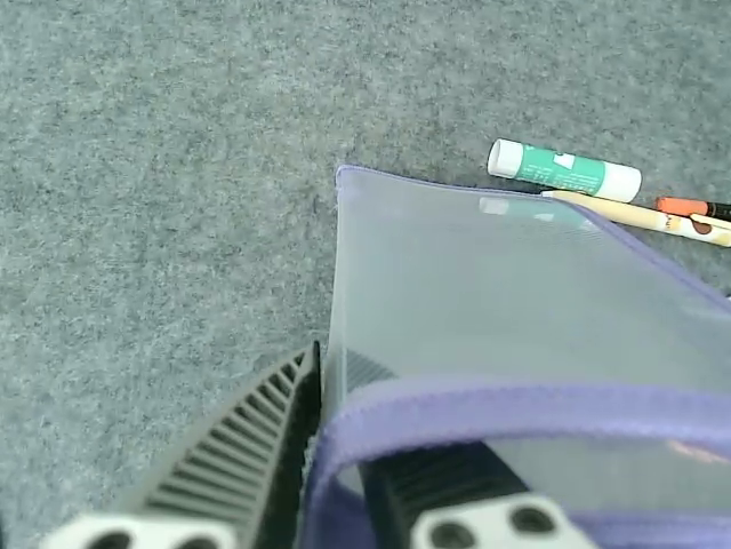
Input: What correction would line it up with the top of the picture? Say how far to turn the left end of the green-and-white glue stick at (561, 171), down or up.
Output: Turn it 13° down.
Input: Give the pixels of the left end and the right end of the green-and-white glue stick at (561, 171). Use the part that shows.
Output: (489, 155) and (639, 188)
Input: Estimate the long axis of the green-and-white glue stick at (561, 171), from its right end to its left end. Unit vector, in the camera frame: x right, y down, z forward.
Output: [-0.98, -0.20, -0.07]
